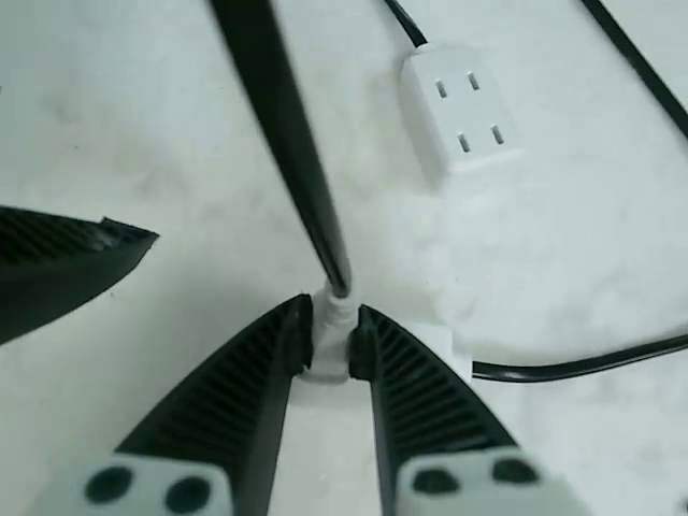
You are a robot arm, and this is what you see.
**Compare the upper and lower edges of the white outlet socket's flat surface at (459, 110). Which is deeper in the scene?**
The upper edge

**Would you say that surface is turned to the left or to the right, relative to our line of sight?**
To the right

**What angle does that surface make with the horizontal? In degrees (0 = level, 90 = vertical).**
2°

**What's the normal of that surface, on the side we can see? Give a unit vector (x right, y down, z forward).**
x=0.08, y=-0.27, z=-0.96

